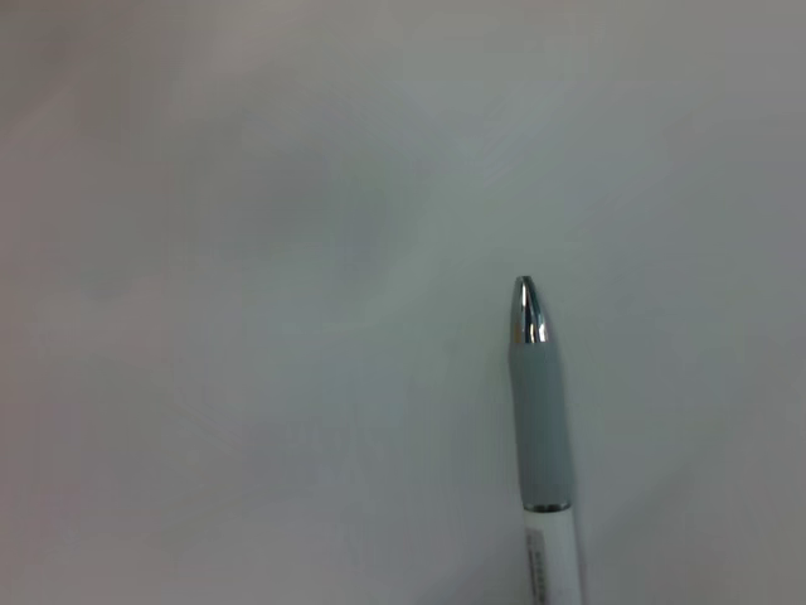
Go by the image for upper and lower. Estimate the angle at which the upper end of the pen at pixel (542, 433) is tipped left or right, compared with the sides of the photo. 6° left
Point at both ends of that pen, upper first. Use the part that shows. (527, 276) and (559, 604)
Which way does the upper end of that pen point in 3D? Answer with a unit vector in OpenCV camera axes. [-0.09, -1.00, 0.05]
